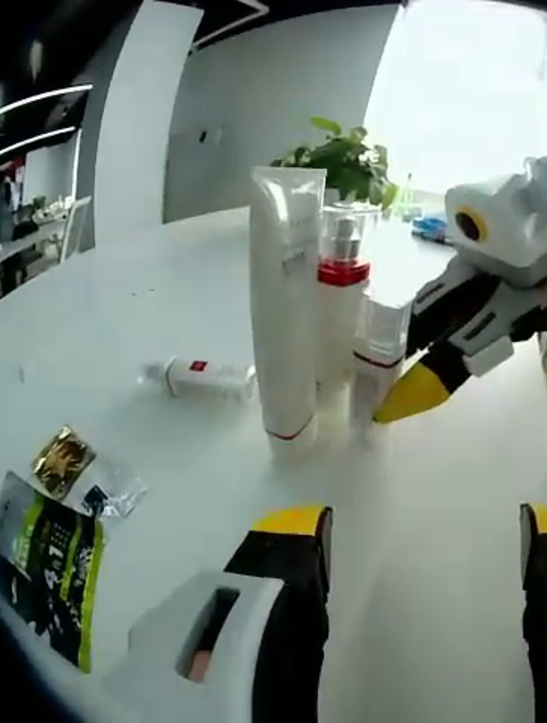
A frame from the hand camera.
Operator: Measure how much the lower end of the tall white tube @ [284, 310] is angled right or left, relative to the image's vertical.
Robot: right by 1°
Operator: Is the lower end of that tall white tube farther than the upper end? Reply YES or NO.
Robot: YES
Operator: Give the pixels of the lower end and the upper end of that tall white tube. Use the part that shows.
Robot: [296, 453] and [292, 167]
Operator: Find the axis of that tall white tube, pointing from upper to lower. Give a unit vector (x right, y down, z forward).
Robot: x=0.08, y=0.85, z=0.52
